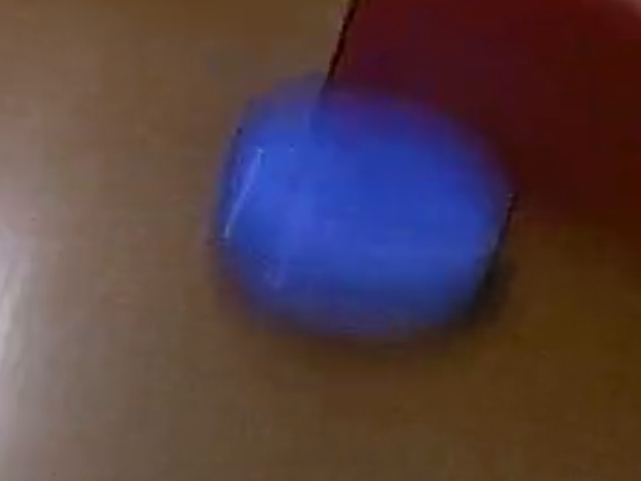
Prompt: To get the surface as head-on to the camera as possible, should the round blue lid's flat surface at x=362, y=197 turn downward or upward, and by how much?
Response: Turn it 54° down

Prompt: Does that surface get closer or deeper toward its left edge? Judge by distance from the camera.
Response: Closer

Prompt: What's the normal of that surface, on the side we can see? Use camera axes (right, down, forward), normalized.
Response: [0.22, -0.77, -0.60]

